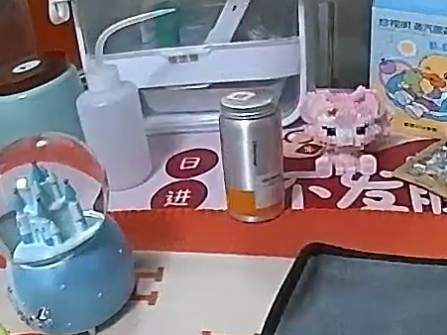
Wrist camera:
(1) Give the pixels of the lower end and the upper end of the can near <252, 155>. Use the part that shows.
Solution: <255, 221> and <249, 89>
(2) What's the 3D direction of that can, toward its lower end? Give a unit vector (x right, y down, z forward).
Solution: [0.08, 0.92, 0.39]
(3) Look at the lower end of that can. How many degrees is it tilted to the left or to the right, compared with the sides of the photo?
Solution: To the right by 2°
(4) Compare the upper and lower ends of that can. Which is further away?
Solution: The lower end
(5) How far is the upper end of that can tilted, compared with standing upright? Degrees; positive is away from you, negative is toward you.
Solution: 7
